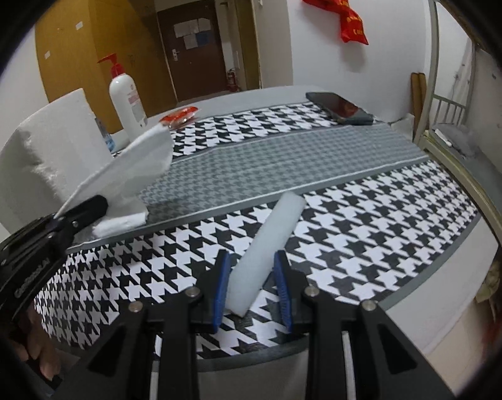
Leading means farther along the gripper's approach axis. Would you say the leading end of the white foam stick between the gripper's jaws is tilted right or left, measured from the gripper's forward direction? Right.
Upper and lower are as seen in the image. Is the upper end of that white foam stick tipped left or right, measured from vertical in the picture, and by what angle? Right by 31 deg.
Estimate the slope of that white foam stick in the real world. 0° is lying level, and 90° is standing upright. 2 deg.
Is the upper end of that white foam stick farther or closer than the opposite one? Farther.
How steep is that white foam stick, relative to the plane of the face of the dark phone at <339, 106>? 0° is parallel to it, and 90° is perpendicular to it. 1 deg.
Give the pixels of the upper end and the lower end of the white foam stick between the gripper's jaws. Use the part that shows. <296, 194> and <228, 309>
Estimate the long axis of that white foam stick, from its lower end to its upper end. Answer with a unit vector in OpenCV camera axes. x=0.50, y=-0.68, z=0.53
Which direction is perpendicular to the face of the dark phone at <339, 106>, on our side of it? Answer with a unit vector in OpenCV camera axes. x=-0.13, y=-0.67, z=-0.73
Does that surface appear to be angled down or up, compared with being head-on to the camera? Up.
